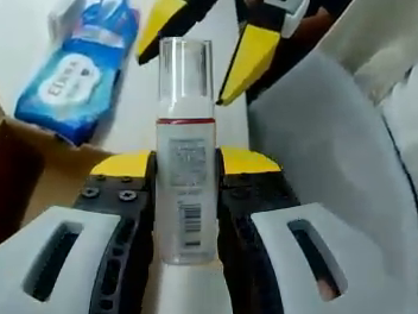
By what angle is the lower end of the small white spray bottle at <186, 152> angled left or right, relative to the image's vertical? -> 1° left
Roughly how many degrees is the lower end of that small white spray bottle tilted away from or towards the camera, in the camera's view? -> 5° away from the camera
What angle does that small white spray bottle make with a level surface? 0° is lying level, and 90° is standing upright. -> 32°
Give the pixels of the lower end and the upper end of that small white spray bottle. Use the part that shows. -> <185, 263> and <187, 38>
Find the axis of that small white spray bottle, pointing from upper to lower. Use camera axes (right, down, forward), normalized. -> x=0.00, y=1.00, z=0.09
